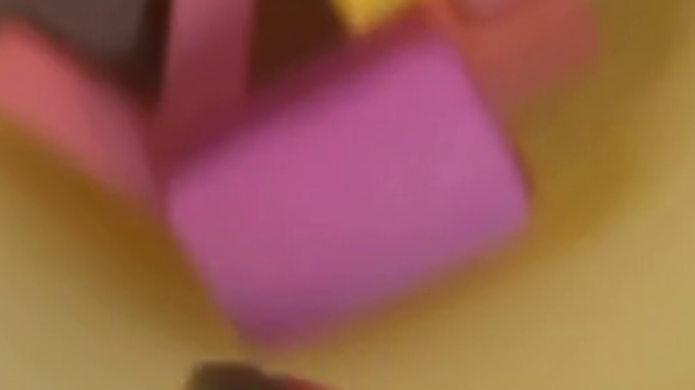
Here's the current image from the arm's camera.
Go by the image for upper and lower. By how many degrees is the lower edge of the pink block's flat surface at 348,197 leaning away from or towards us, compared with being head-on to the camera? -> 20 degrees away from us
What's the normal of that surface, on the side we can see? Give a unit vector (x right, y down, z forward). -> (0.20, 0.33, -0.92)
